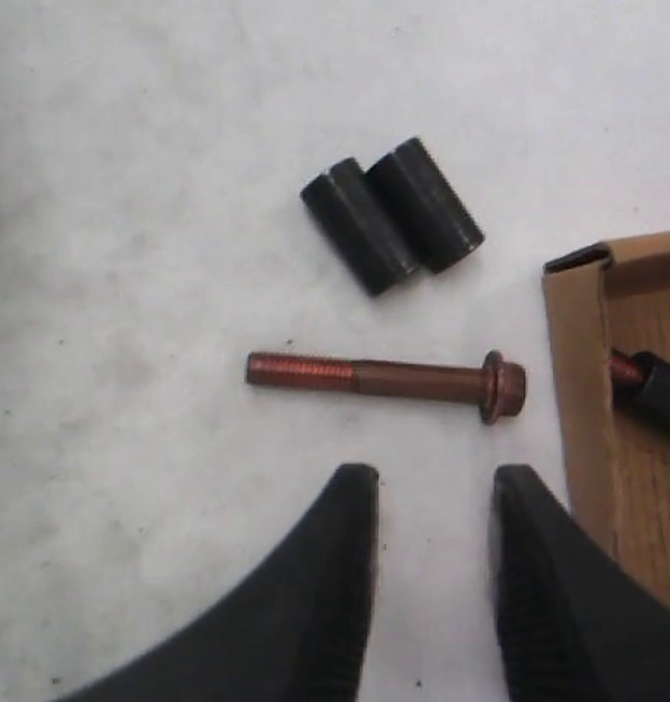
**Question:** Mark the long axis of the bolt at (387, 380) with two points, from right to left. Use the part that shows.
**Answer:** (525, 392) and (246, 368)

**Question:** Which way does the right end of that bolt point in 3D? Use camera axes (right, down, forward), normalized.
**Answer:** x=0.99, y=0.10, z=0.05

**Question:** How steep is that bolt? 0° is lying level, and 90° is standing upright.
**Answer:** 3 deg.

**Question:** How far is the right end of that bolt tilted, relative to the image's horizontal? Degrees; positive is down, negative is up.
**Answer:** 5

